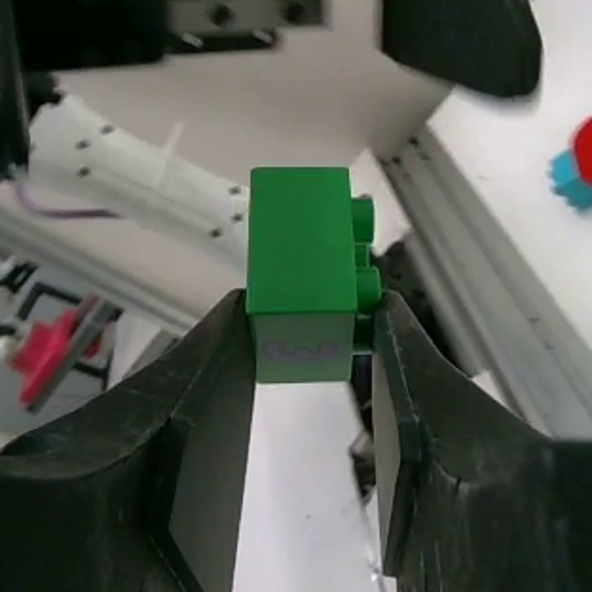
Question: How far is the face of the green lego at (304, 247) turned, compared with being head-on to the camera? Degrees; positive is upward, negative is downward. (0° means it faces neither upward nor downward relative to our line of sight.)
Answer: 31

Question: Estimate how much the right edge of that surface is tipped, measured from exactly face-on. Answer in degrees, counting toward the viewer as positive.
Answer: 2

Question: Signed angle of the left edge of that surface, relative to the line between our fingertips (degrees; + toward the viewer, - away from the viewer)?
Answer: 1

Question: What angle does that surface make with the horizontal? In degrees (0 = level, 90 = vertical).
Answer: 53 deg.

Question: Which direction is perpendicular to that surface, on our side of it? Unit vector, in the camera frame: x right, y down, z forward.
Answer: x=-0.04, y=-0.46, z=-0.89

